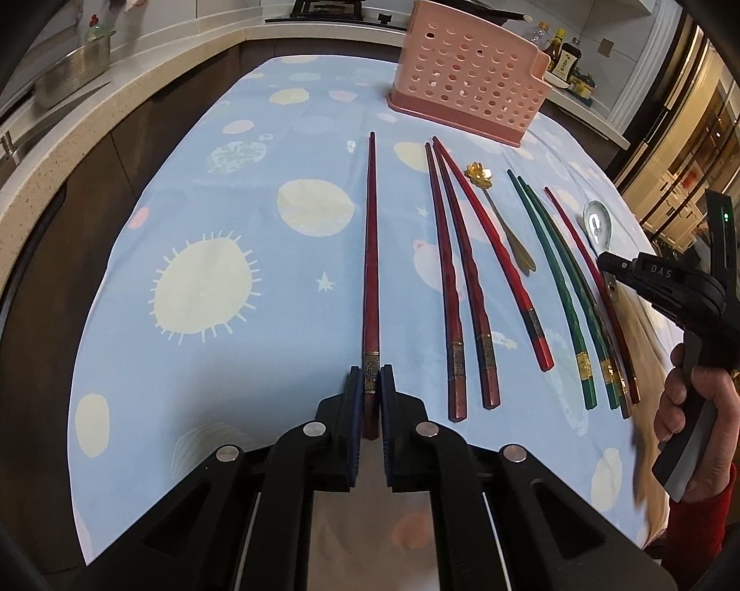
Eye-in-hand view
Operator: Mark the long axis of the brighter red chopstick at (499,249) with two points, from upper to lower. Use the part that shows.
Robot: (434,137) and (548,370)
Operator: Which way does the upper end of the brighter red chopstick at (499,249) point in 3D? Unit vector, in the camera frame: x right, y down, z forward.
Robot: [-0.17, -0.86, 0.47]
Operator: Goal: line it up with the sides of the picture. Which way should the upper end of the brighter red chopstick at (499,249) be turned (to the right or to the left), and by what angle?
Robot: Turn it 26 deg right
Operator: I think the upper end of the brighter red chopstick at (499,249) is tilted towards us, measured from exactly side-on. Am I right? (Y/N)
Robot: N
